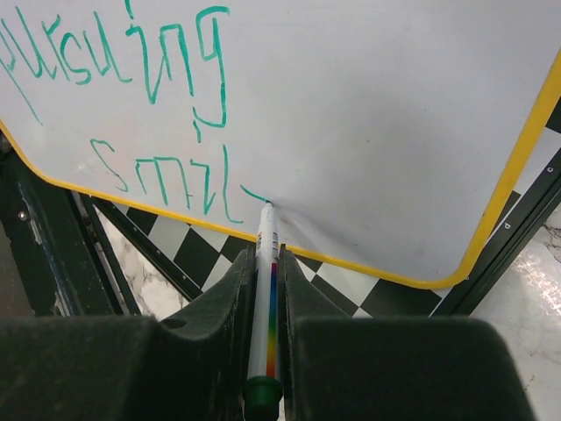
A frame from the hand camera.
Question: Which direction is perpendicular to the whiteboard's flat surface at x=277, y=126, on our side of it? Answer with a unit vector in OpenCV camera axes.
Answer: [-0.40, 0.61, -0.68]

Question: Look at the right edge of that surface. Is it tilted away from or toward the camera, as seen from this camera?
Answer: Toward the camera

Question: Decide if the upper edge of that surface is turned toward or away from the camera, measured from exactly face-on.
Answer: Toward the camera

